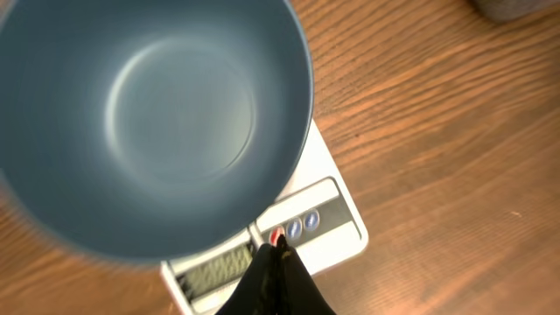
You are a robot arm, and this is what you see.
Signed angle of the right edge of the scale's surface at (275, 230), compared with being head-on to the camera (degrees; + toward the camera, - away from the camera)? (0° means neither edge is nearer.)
1
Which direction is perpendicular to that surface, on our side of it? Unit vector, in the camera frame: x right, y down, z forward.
[-0.01, 0.04, -1.00]
